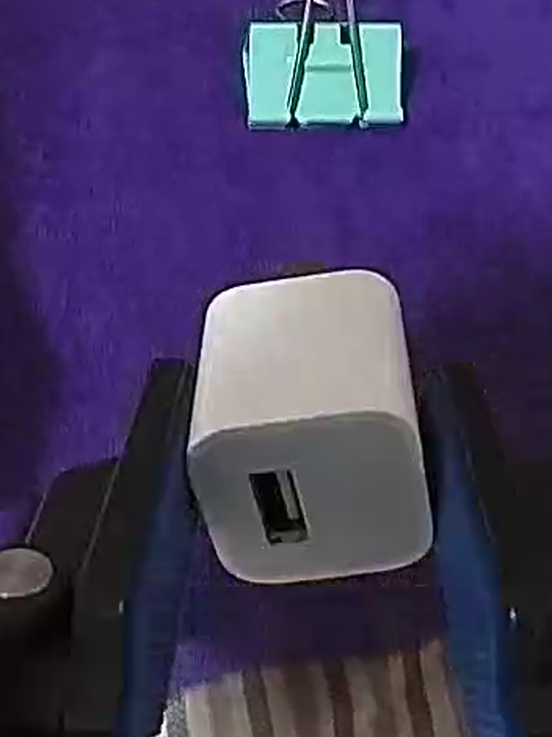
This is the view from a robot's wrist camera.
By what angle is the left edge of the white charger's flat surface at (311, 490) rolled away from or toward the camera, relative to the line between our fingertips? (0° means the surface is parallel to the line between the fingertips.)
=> 1 degree toward
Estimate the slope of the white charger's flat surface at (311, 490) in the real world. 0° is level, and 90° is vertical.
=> 65 degrees
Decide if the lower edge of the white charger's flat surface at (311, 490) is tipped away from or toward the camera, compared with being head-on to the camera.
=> away
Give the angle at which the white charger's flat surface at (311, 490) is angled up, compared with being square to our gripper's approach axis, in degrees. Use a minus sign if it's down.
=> -10
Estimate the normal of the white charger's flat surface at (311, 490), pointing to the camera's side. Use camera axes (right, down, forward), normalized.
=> x=-0.01, y=0.62, z=-0.79
